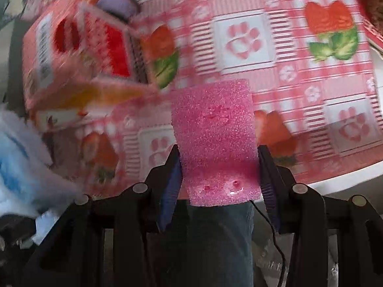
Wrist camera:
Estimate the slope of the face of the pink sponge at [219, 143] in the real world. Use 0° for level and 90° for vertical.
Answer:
4°
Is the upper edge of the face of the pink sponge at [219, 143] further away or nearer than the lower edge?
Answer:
Nearer
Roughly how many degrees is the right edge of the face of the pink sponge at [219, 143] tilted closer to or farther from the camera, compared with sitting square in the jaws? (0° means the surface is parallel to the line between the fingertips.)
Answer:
Closer by 4°
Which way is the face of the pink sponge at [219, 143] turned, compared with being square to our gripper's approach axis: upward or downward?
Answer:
Up
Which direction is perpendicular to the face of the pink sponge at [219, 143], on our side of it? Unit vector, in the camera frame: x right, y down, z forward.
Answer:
(-0.21, 0.26, -0.94)
